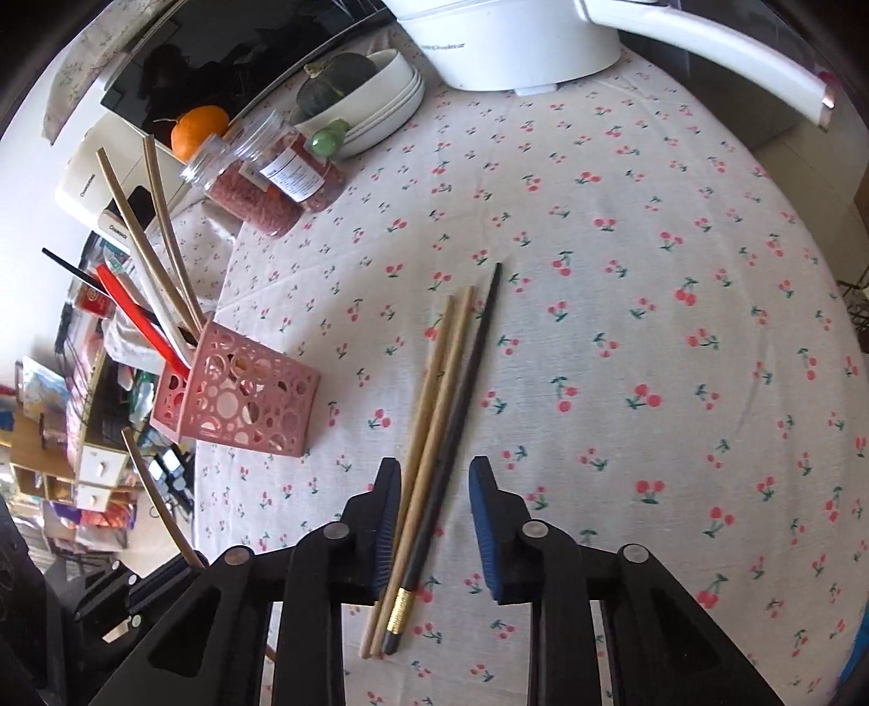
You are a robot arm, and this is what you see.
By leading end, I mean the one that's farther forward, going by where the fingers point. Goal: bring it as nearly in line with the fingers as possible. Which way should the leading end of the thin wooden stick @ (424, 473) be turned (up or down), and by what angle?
Turn it down by 64 degrees

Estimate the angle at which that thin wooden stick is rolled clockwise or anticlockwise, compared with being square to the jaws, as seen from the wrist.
Clockwise by 16 degrees

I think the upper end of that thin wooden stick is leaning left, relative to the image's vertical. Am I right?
No

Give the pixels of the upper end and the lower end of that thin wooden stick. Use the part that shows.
(472, 287) and (374, 656)

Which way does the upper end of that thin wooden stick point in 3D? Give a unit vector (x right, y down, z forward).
x=0.25, y=-0.93, z=0.26

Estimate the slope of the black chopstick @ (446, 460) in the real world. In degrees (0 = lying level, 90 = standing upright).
1 degree

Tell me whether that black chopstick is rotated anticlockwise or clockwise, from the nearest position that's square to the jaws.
Clockwise

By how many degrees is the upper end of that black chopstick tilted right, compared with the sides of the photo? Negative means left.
16

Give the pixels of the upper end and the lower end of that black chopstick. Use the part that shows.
(500, 262) and (385, 653)

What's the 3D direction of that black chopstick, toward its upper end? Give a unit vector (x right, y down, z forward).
x=0.28, y=-0.93, z=0.25

